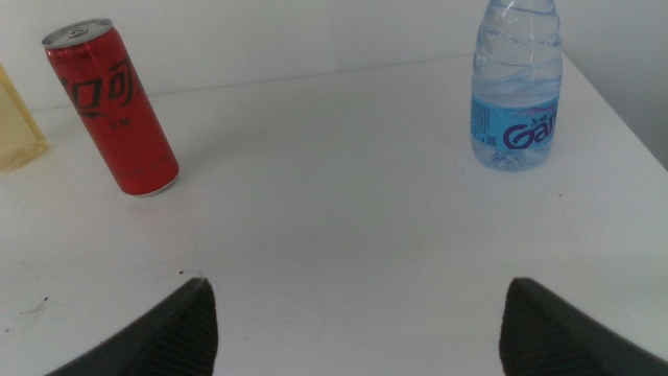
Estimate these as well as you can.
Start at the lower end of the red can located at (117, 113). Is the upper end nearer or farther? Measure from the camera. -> nearer
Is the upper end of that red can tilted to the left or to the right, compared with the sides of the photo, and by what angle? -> to the left by 27°
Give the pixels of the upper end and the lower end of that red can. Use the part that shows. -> (72, 24) and (157, 192)
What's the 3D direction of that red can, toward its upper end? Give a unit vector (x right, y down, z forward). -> [-0.15, -0.77, -0.62]
